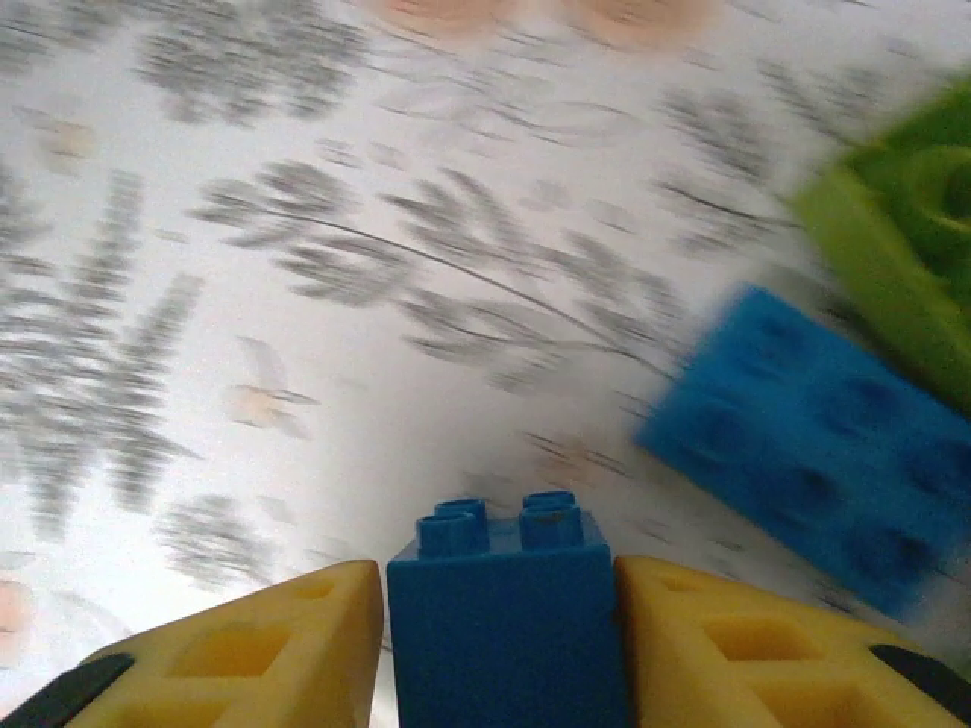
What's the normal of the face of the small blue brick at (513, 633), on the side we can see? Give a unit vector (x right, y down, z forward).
[-0.05, -0.06, -1.00]
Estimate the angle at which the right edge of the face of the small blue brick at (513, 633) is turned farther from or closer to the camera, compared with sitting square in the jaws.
3 degrees closer to the camera
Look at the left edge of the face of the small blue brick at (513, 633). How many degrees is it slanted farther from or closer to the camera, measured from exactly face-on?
1 degree farther from the camera
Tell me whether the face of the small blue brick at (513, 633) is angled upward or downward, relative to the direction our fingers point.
Upward
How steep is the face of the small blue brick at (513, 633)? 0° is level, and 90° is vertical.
3 degrees
